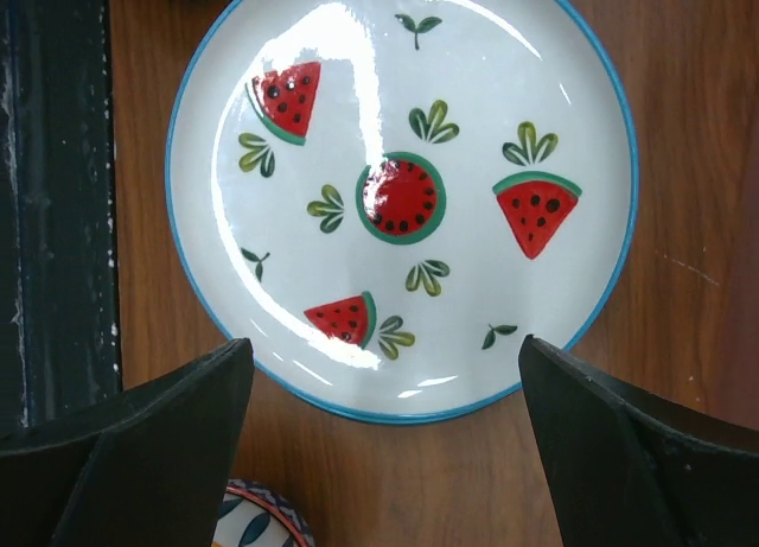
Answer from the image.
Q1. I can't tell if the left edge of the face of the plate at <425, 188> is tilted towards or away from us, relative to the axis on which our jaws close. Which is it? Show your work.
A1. Normal (right, down, forward): [-0.21, 0.31, -0.93]
Line between the fingertips: [1.00, 0.00, -0.02]
Result: Away

